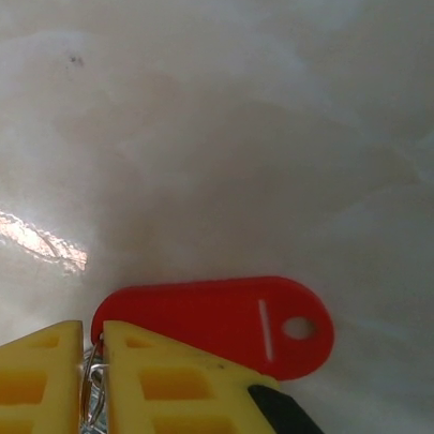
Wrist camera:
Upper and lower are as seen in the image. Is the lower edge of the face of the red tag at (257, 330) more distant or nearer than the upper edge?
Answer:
more distant
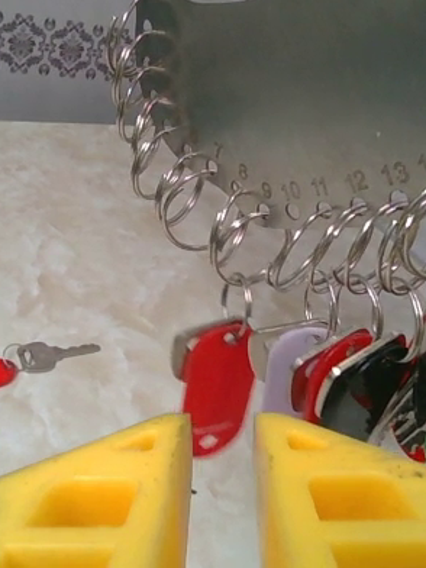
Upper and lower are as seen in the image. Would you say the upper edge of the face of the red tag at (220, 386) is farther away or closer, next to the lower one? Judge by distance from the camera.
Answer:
closer
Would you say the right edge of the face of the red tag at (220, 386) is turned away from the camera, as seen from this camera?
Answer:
yes
